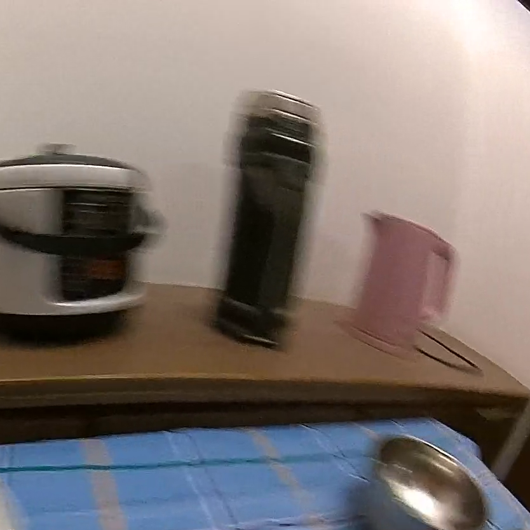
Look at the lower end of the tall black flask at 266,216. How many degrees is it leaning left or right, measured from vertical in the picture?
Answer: 8 degrees left
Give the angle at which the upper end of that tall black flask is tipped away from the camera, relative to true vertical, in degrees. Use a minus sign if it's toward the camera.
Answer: 1
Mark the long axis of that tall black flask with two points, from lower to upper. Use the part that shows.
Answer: 244,341 and 280,92
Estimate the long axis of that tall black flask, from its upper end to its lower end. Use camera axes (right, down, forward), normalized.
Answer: (-0.20, 0.98, 0.10)
